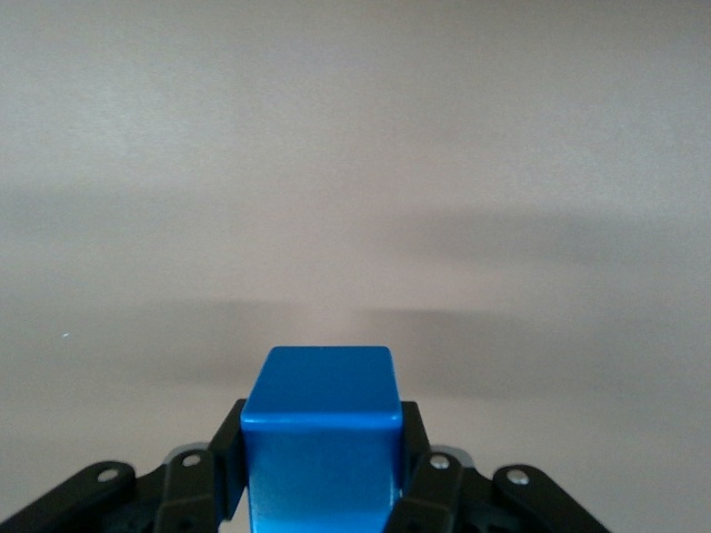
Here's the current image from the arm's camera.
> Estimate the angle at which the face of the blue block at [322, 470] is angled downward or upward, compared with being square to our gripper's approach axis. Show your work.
Normal (right, down, forward): [0.09, 0.23, -0.97]
Fingers: [0.00, -0.11, 0.99]
Result: Down by 7°.
